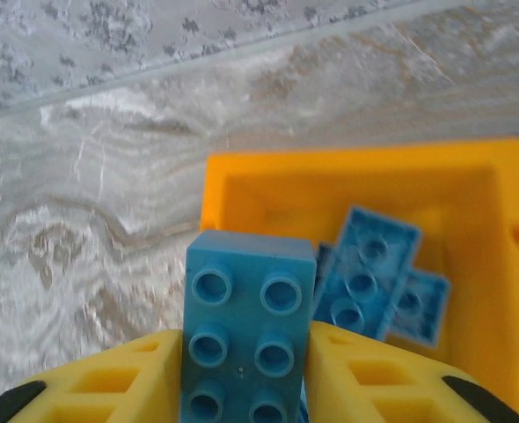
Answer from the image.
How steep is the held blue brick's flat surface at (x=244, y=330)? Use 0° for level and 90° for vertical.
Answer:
25°.
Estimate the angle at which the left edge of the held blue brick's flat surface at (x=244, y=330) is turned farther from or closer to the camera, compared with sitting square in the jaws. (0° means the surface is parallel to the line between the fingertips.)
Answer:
Farther from the camera by 4°.
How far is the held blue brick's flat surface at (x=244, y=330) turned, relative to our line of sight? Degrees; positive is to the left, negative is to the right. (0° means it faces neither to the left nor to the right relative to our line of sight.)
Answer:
4
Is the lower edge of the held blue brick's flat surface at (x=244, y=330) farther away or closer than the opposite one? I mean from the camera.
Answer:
Farther away.
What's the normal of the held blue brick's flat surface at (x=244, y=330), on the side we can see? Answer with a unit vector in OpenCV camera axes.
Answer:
[-0.02, 0.13, -0.99]
